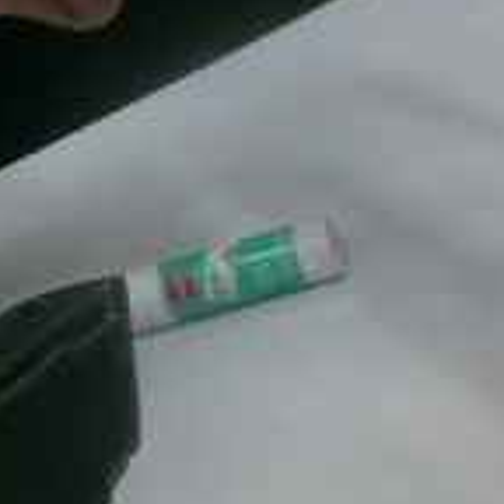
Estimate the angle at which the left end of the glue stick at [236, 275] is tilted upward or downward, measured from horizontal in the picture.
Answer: 16 degrees downward
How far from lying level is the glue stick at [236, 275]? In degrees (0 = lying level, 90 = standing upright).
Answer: 0 degrees
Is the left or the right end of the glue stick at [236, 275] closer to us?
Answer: the right end
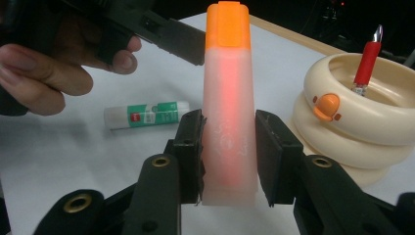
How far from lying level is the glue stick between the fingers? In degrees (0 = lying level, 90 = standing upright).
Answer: 29 degrees
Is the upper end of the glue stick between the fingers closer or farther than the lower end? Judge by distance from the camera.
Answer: farther
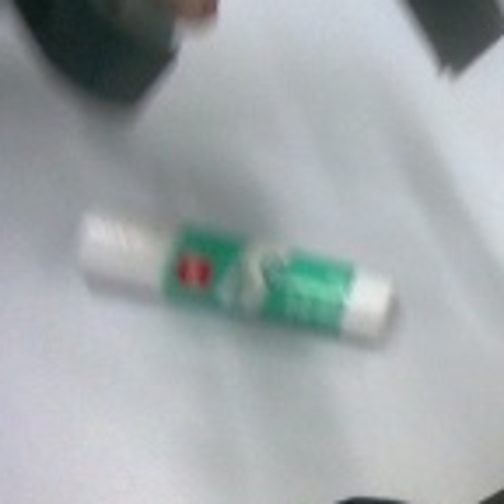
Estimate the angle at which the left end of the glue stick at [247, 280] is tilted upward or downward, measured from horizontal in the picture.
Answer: 12 degrees upward
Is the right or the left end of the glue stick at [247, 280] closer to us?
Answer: the right end
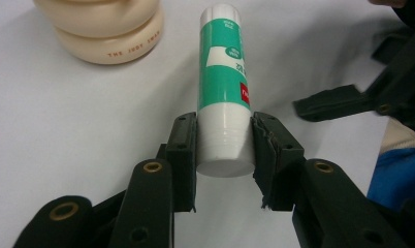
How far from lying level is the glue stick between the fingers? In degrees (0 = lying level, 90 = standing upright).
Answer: 1 degree
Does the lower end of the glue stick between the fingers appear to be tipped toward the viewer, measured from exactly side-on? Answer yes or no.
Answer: yes
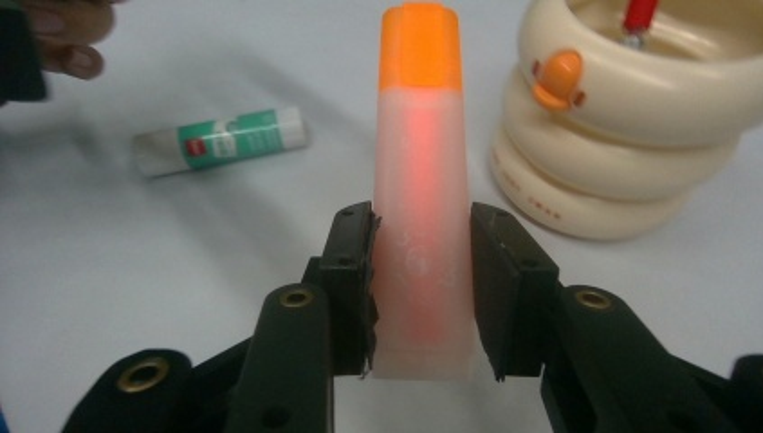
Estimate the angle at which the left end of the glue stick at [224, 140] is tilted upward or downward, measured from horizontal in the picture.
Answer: 12 degrees downward
